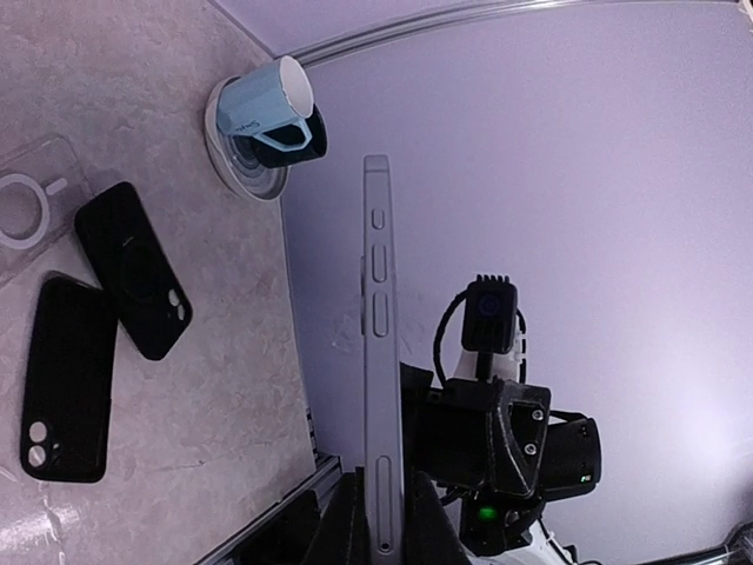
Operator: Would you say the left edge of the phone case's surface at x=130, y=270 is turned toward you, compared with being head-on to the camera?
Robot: Yes.
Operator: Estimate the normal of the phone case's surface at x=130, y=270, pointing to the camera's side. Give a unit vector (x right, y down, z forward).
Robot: x=0.94, y=-0.15, z=-0.29
